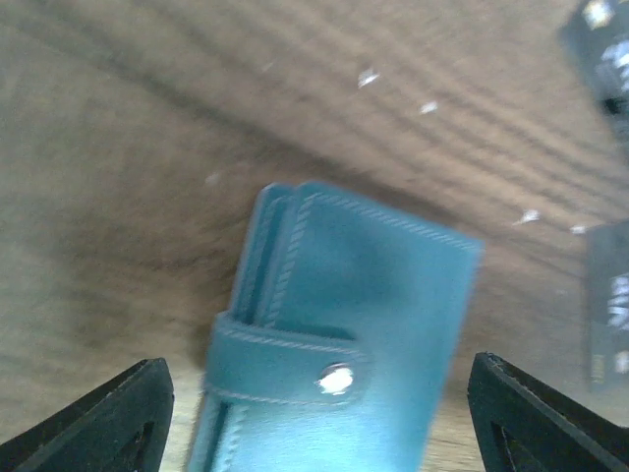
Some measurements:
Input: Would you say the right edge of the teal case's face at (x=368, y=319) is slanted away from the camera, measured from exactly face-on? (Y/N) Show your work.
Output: Normal (right, down, forward): [0.36, 0.07, -0.93]
Result: Y
